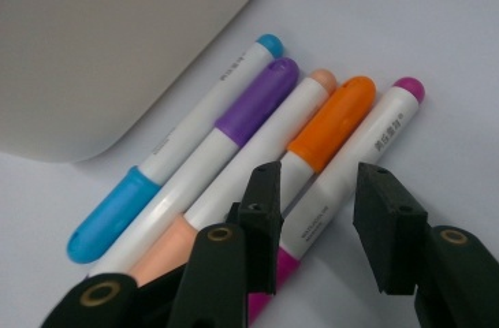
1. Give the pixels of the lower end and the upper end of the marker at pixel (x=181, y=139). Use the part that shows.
(x=73, y=260) and (x=274, y=37)
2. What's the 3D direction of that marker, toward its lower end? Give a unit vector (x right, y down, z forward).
[-0.64, 0.76, -0.04]
